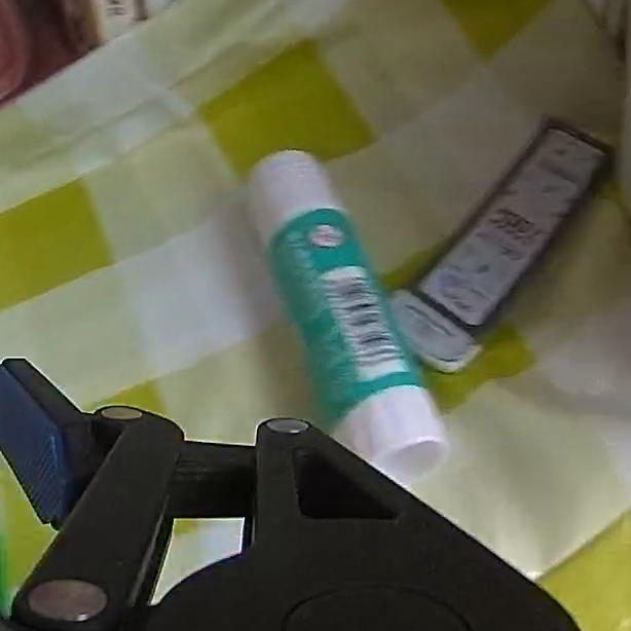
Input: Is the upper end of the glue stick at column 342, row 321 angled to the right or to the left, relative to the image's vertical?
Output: To the left
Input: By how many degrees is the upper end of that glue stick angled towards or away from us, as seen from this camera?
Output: Away from us by 37°
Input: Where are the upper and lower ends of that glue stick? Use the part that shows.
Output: column 265, row 158 and column 404, row 489
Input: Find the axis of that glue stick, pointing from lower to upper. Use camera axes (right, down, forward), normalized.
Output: (-0.34, -0.74, 0.59)
